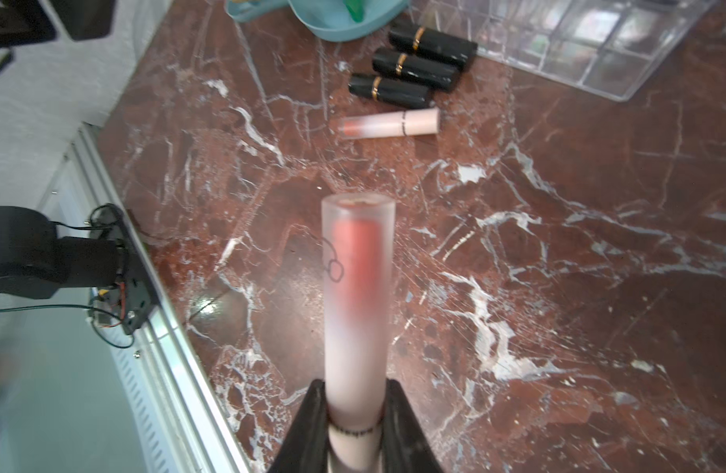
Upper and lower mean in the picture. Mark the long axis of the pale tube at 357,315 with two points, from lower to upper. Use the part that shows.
356,471 and 358,193

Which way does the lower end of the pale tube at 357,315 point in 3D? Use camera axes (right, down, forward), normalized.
x=-0.01, y=0.97, z=0.23

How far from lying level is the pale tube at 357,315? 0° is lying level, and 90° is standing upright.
20 degrees.

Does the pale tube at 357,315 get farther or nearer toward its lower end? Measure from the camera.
Farther.

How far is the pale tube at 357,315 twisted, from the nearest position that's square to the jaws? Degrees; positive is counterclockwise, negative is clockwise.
0

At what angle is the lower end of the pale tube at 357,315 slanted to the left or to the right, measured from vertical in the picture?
0 degrees.

